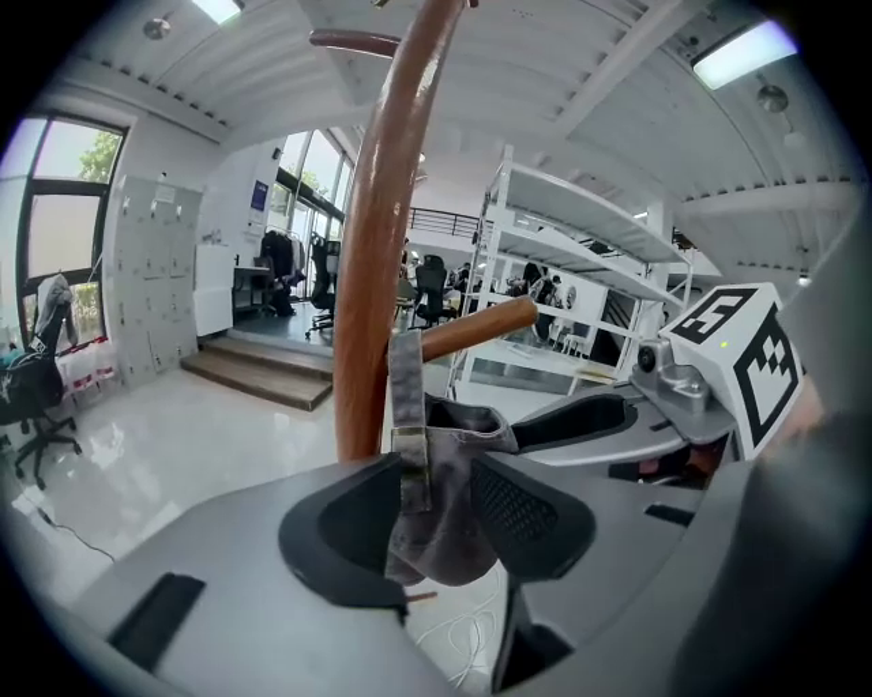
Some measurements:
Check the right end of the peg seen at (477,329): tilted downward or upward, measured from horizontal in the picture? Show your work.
Ends: right (537,306); left (419,350)
Result: Up.
